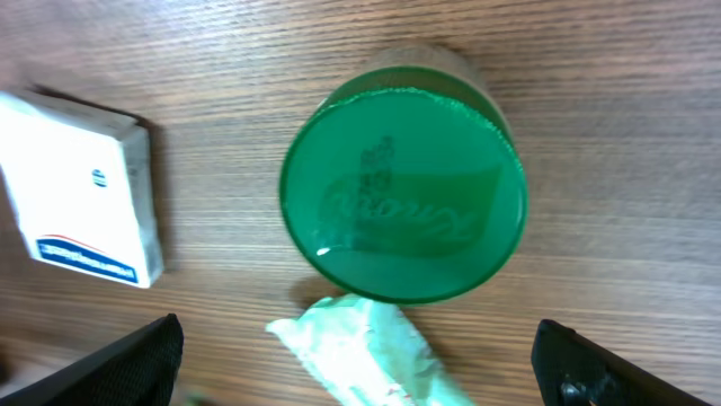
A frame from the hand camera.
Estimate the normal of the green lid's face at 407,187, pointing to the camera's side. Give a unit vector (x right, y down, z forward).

(-0.17, 0.46, -0.87)

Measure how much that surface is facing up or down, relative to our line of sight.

down by 25 deg

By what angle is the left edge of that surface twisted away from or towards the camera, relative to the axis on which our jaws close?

away by 10 deg

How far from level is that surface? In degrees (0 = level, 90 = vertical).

2 deg

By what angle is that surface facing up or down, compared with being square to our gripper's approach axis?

down by 3 deg

